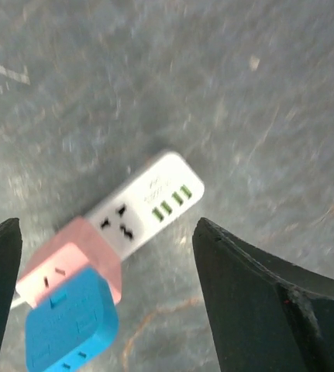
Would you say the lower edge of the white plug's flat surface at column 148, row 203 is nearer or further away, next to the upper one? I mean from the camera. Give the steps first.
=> Normal (right, down, forward): x=0.07, y=0.21, z=-0.98
Result: Further away
